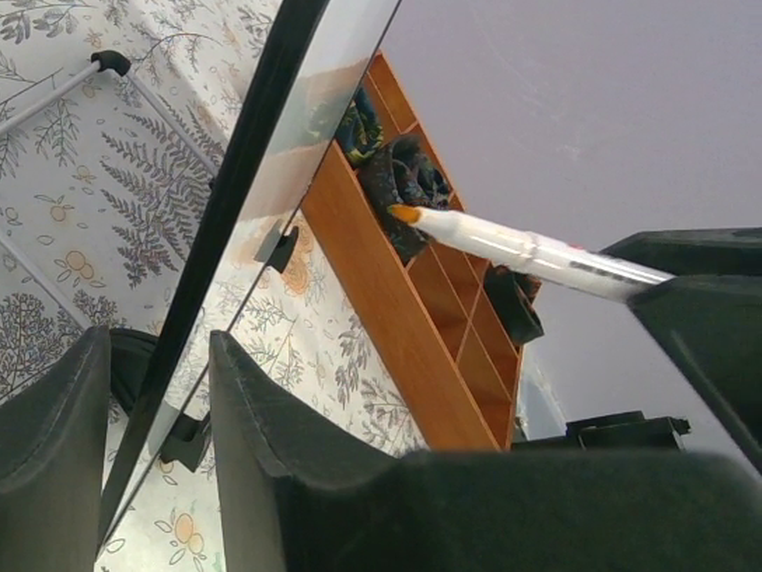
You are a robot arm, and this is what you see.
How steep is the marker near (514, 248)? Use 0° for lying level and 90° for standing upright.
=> 30 degrees.
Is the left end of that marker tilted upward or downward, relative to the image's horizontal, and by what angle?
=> 18 degrees upward.
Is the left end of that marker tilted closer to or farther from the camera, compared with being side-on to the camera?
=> Closer to the camera.
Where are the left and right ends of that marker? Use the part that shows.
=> (390, 207) and (663, 296)
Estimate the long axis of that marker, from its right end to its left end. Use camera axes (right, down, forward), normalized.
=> (-0.86, -0.27, -0.43)
